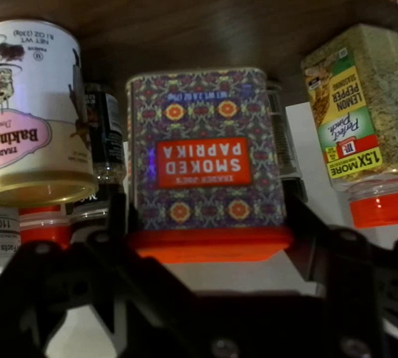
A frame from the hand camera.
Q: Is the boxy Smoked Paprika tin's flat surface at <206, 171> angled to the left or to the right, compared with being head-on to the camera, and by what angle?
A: 6° to the right.
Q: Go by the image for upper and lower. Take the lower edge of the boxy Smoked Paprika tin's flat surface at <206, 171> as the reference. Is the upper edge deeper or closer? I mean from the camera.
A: Deeper.
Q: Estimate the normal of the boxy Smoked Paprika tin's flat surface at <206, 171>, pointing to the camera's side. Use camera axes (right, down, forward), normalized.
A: [0.07, -0.35, -0.93]
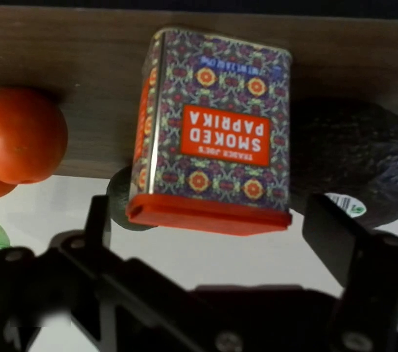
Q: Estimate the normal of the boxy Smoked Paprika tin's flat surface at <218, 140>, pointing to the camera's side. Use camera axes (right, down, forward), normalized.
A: [0.32, -0.19, -0.93]
